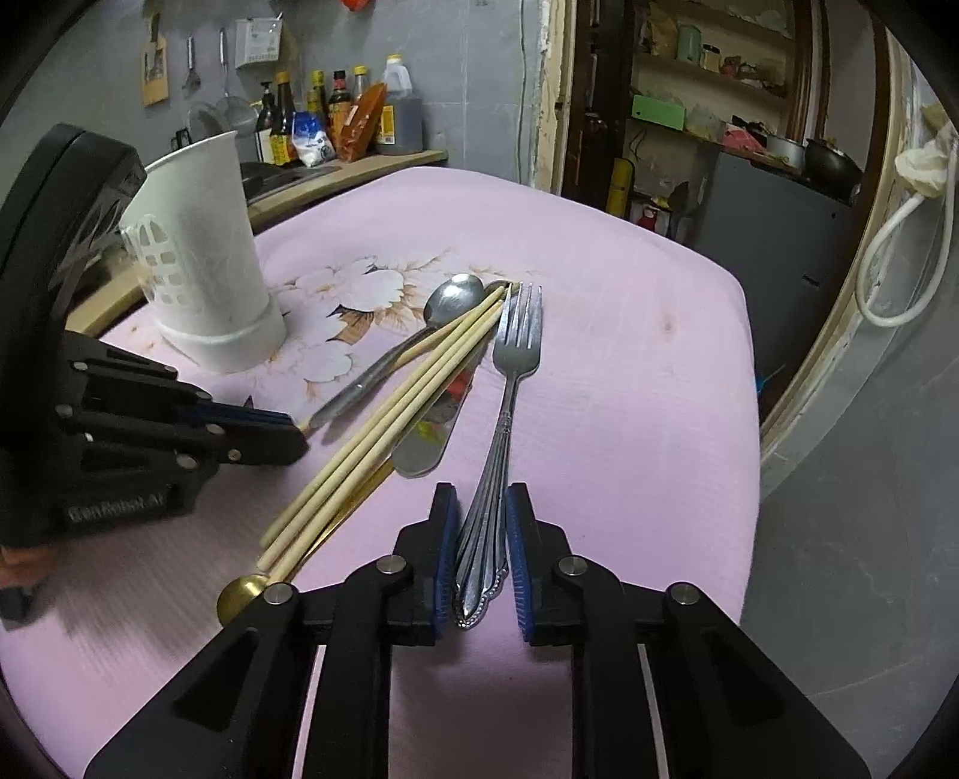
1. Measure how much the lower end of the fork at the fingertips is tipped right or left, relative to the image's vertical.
11 degrees left.
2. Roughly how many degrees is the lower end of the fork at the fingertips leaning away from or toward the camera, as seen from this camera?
47 degrees toward.
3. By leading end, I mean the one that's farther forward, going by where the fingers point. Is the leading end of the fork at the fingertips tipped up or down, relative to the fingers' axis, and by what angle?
30 degrees up.
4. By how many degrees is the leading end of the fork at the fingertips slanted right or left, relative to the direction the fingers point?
13 degrees right.
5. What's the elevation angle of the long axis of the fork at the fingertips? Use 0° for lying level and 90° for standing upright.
2 degrees.
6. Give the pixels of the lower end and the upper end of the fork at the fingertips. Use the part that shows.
(463, 628) and (529, 284)
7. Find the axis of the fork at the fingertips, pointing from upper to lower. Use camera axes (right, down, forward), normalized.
(-0.18, 0.68, -0.71)
